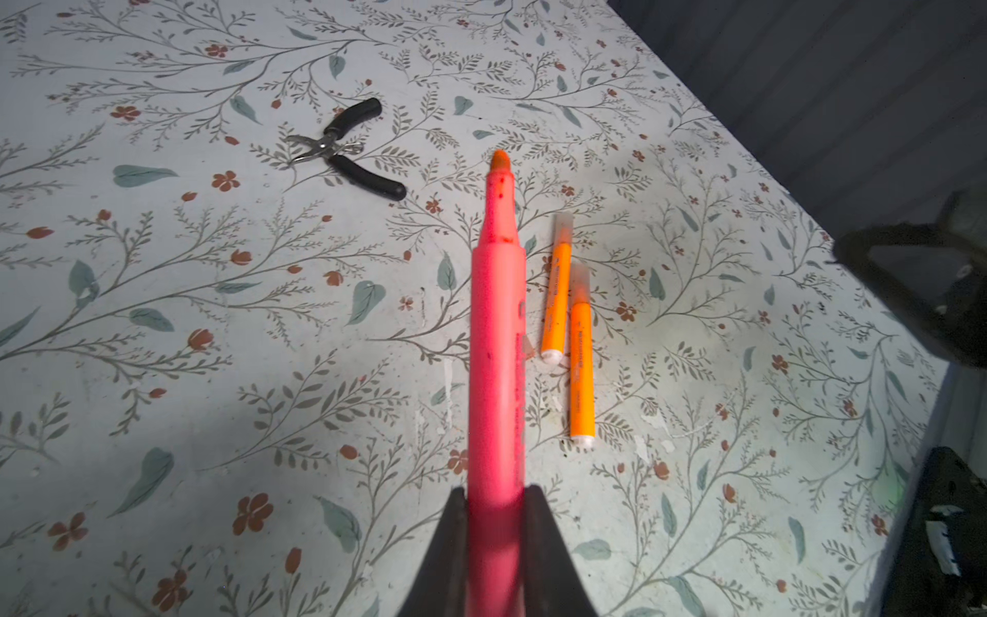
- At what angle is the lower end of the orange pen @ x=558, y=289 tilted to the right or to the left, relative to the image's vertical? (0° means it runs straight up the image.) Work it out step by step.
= Ends: lower x=551, y=364; upper x=564, y=212
Result: to the left by 5°
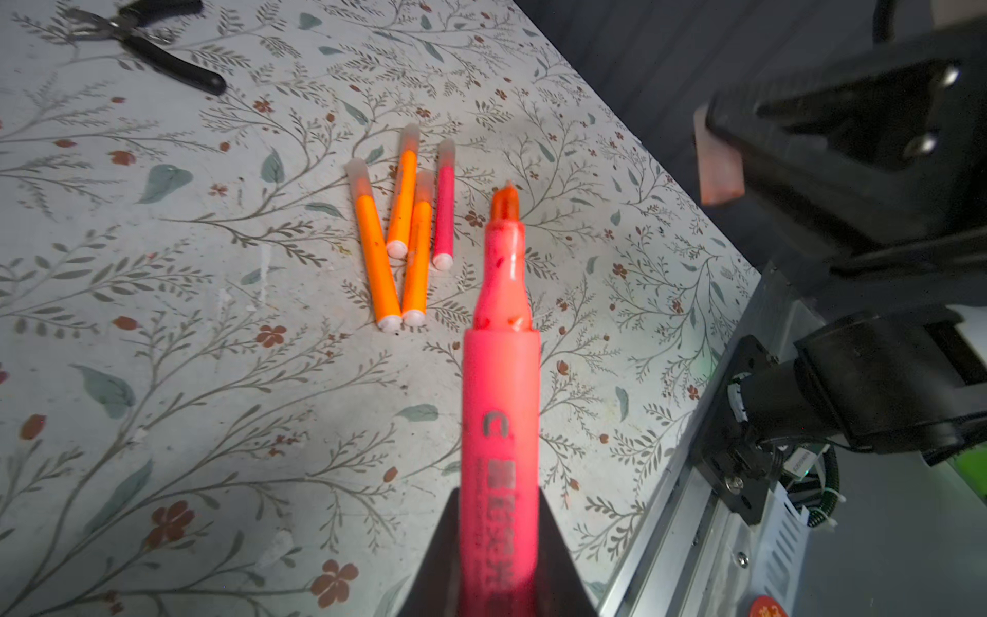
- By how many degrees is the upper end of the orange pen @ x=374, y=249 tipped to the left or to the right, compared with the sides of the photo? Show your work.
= Ends: upper x=354, y=158; lower x=392, y=331
Result: to the left by 12°
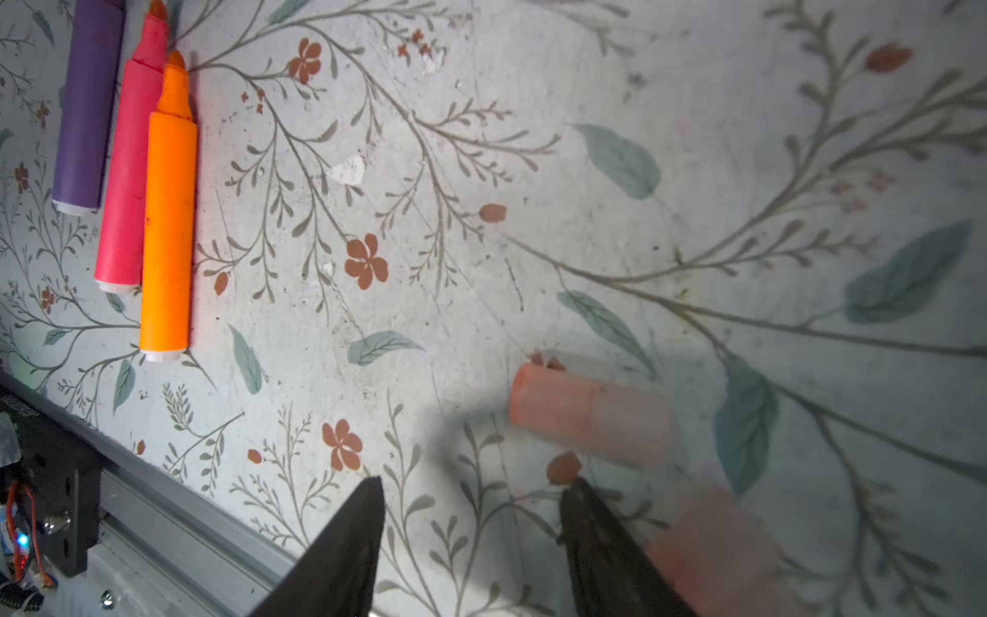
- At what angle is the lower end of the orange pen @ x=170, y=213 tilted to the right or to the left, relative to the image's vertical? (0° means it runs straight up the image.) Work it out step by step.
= Ends: lower x=163, y=361; upper x=178, y=51
Result: to the left by 3°
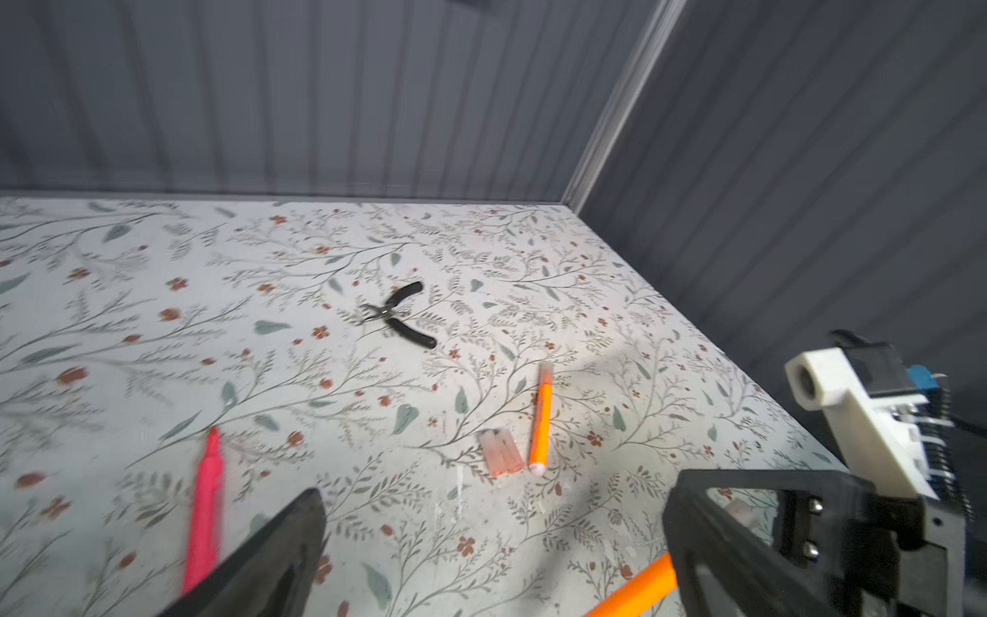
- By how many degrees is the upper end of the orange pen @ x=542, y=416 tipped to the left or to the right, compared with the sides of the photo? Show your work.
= Ends: upper x=547, y=362; lower x=537, y=475
Result: to the right by 5°
